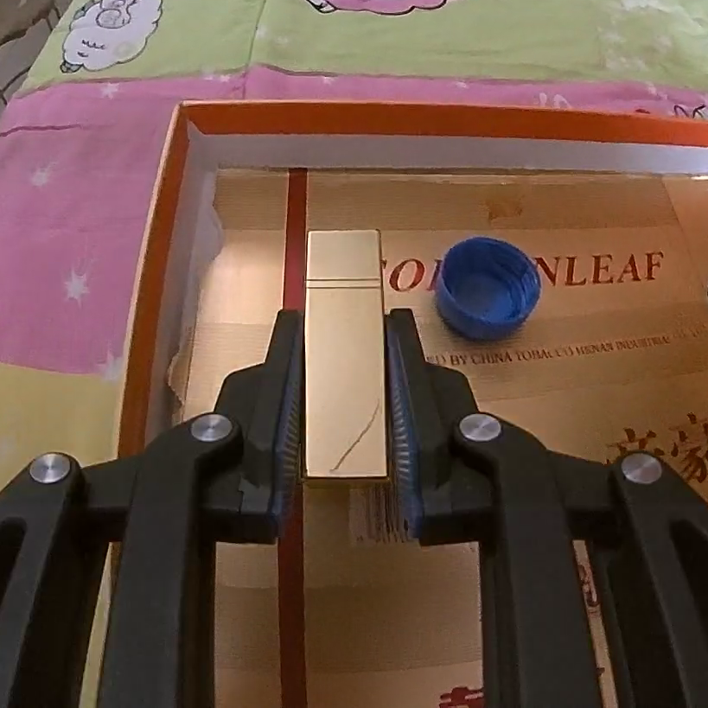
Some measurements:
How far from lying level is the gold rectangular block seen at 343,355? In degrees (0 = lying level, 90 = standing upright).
0 degrees

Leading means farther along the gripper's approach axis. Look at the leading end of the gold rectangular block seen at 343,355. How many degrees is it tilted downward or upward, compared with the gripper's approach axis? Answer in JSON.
{"direction": "up", "degrees": 37}

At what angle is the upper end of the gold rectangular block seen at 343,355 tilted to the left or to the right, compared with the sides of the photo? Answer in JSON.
{"direction": "left", "degrees": 2}

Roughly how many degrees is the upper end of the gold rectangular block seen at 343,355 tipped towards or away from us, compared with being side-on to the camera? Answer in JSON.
{"direction": "away", "degrees": 20}

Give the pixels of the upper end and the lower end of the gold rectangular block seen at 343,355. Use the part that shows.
340,230 and 347,480

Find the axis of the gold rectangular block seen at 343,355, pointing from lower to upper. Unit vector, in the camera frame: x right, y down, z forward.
[-0.03, -0.94, 0.33]

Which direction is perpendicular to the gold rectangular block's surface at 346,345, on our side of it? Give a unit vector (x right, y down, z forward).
[0.03, -0.33, -0.94]

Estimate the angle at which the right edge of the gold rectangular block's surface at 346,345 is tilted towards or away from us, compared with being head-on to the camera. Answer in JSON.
{"direction": "away", "degrees": 1}

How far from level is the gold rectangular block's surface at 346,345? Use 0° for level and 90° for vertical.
1 degree

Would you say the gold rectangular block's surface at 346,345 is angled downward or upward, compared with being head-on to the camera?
Up

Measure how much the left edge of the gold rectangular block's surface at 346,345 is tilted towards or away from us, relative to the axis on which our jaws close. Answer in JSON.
{"direction": "towards", "degrees": 1}

